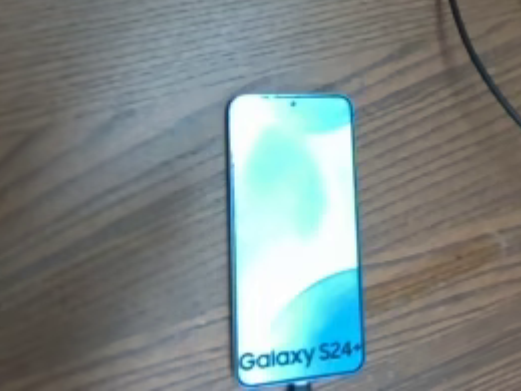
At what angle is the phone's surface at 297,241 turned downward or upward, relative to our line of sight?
8° down
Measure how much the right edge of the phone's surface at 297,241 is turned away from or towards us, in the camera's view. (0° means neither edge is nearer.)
16° away
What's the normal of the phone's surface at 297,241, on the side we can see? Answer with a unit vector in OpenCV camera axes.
(0.21, 0.07, -0.97)
